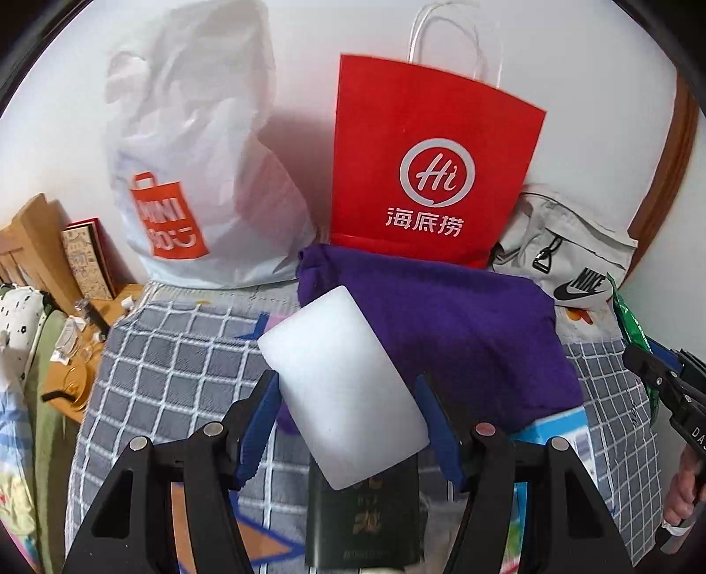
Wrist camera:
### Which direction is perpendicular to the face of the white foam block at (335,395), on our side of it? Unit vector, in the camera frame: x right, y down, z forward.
(-0.09, -0.30, -0.95)

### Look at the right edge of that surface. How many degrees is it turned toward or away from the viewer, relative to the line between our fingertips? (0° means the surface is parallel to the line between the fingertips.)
7 deg toward

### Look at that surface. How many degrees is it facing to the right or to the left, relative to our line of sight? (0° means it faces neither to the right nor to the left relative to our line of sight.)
9 deg left

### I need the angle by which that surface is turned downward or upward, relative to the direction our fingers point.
29 deg up

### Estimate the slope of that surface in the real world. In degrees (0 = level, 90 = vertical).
27 deg

